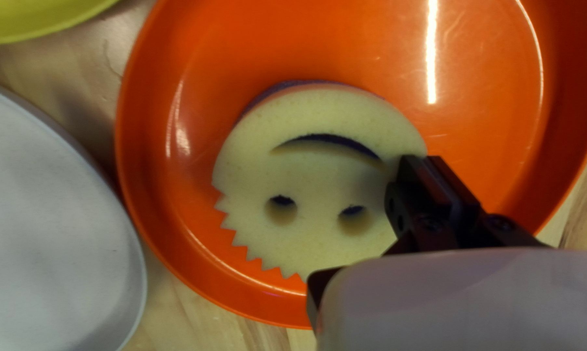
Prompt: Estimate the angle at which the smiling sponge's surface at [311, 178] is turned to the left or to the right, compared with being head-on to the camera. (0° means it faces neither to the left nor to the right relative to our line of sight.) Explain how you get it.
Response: Normal (right, down, forward): x=0.01, y=0.46, z=-0.89
Result: 4° right

